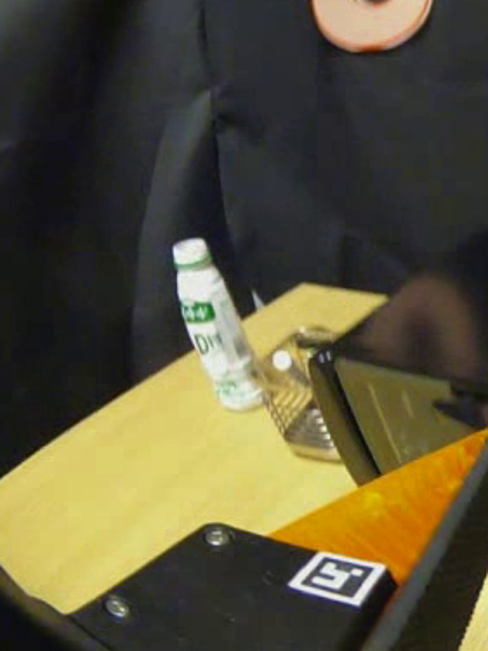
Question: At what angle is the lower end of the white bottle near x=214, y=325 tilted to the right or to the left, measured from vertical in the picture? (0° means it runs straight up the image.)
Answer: to the right by 21°

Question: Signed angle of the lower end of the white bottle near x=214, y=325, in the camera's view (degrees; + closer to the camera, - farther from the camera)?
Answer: -21

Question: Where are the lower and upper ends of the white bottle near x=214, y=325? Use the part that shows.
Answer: x=250, y=409 and x=186, y=239

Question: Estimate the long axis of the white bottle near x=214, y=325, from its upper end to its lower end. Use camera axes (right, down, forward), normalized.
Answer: [0.28, 0.89, 0.36]

